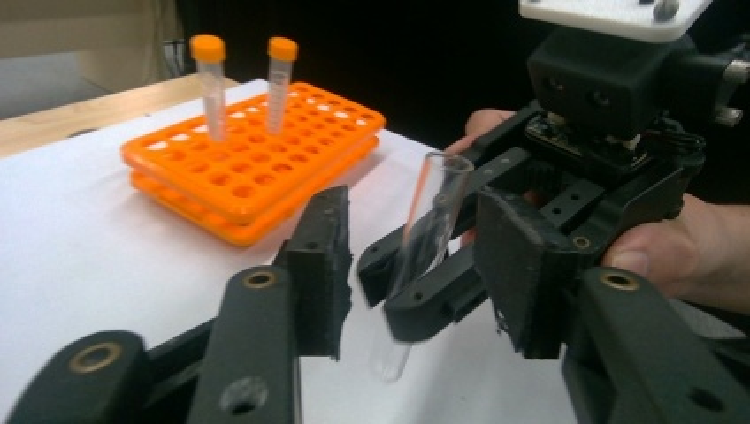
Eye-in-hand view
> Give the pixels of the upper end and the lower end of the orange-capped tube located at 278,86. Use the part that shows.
284,38 and 272,132
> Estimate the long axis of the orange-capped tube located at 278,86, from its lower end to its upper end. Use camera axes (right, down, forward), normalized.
x=0.27, y=-0.73, z=-0.62
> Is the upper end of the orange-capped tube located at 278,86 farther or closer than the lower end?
closer
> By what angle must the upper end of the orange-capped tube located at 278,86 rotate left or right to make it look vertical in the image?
turn it left by 7 deg
